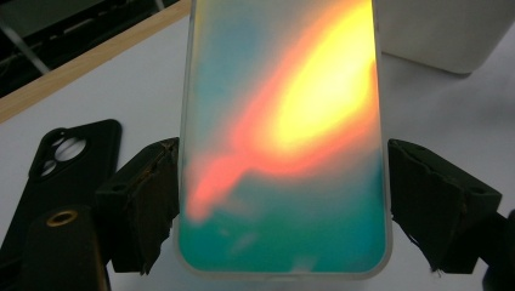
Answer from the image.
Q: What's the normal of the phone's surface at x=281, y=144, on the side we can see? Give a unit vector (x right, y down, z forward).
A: [-0.04, -0.14, -0.99]
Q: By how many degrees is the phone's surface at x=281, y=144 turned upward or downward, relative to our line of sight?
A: 8° up
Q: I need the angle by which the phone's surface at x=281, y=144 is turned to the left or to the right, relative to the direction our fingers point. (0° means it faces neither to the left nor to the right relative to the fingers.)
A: 3° left
